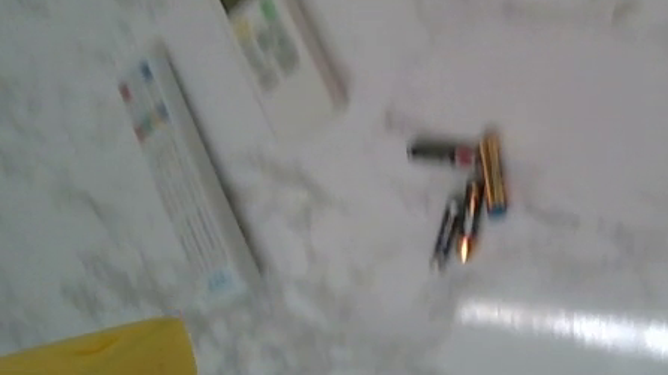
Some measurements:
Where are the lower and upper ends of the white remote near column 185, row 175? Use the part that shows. column 234, row 298 and column 135, row 49
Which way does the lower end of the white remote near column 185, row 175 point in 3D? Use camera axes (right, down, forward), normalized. (0.40, 0.90, -0.15)
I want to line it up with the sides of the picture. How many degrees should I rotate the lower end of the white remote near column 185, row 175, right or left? Turn it left by 22 degrees
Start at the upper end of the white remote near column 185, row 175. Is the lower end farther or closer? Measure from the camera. Closer
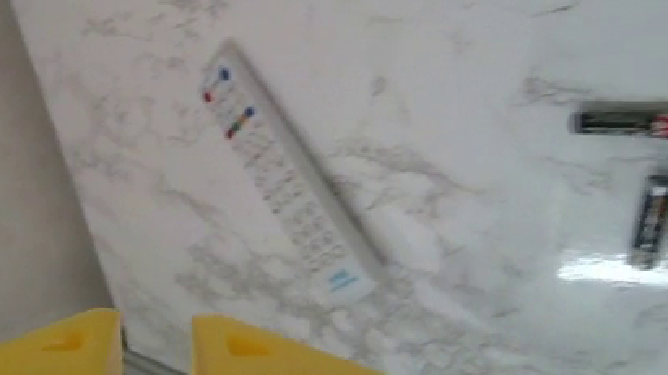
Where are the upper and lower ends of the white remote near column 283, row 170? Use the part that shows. column 211, row 52 and column 360, row 298
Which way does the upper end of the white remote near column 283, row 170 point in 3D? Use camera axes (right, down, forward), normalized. (-0.51, -0.86, 0.06)
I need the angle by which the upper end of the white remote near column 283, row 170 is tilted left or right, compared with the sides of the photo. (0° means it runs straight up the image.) Left by 31 degrees
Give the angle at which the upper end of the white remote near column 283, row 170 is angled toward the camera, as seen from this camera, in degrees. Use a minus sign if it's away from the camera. -7
